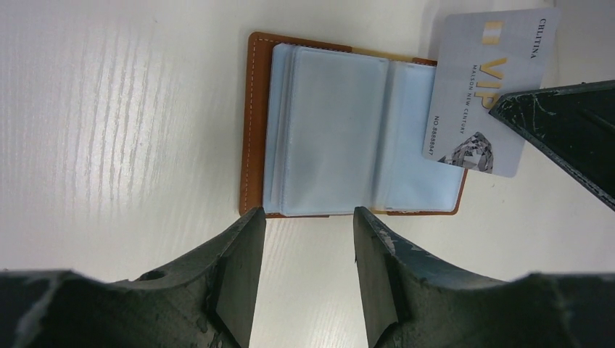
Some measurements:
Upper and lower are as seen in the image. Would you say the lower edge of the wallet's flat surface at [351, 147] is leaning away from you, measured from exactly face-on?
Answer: yes
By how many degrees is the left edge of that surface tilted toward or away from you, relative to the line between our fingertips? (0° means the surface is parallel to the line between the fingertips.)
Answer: 18 degrees toward me
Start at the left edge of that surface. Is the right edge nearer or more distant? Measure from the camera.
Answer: more distant
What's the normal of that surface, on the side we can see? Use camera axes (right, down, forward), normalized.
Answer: x=0.29, y=0.27, z=-0.92
